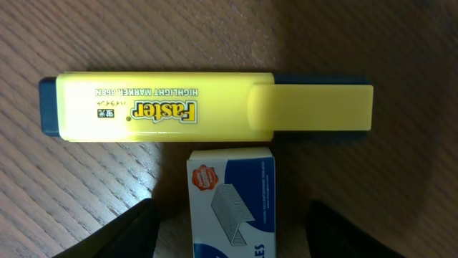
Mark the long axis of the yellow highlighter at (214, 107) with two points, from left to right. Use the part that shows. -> (40, 108) and (372, 107)
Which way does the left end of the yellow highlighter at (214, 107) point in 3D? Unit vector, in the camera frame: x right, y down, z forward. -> (-1.00, 0.00, 0.05)
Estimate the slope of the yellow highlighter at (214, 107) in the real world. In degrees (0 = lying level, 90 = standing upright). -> 2°.
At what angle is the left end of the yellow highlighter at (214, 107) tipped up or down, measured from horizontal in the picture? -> 0°.
